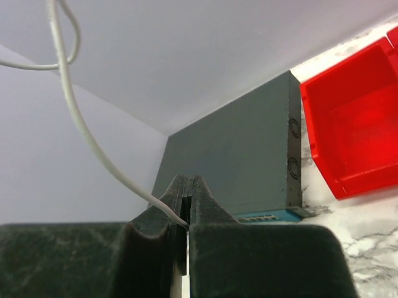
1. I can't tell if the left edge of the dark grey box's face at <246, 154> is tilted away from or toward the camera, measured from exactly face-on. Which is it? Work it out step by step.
Normal (right, down, forward): [-0.75, -0.44, -0.49]
Result: Away.
